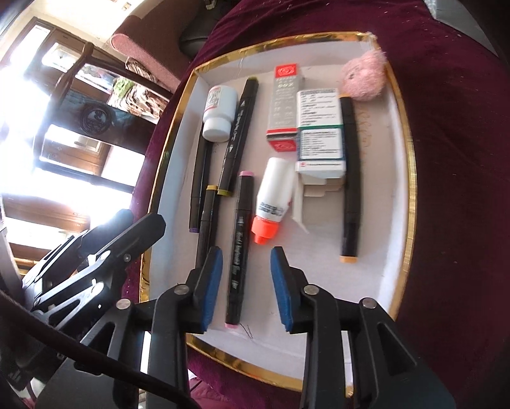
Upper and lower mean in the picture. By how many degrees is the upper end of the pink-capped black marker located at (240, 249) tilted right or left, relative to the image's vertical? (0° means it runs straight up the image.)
6 degrees right.
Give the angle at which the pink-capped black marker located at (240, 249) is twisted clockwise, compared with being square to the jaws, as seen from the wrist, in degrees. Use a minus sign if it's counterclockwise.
6
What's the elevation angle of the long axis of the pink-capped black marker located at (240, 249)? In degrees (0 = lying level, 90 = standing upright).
0 degrees.
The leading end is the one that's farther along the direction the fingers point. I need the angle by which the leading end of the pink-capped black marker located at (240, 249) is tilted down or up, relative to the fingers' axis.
66 degrees up.
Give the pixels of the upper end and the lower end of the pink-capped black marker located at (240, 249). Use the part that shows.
(248, 172) and (232, 325)
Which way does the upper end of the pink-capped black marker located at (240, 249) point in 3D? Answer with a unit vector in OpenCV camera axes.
x=0.09, y=-0.98, z=0.16
